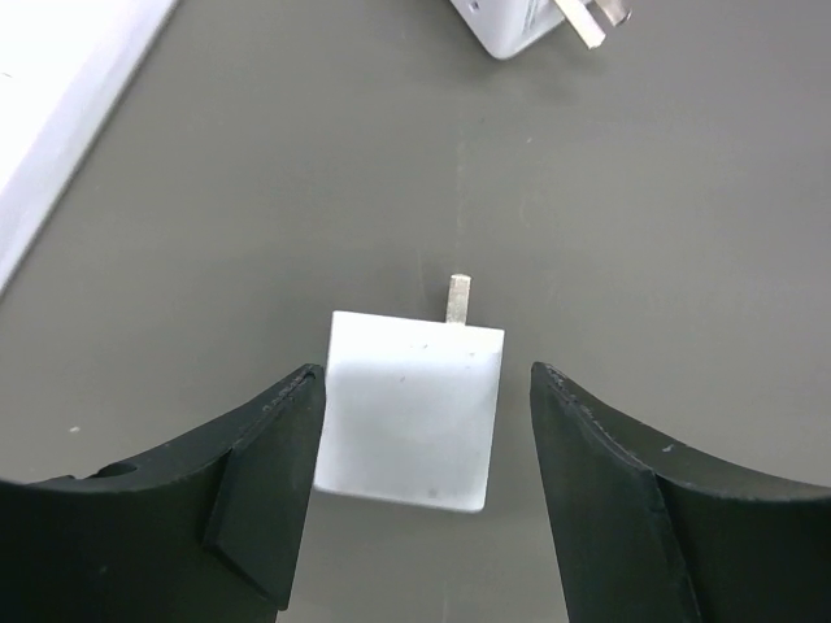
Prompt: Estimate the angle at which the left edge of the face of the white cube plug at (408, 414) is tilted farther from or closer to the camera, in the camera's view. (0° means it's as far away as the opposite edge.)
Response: 6 deg farther

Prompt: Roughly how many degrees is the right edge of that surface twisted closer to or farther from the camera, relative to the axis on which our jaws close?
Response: 3 deg closer

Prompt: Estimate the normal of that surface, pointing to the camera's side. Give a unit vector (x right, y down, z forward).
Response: [-0.08, 0.02, -1.00]

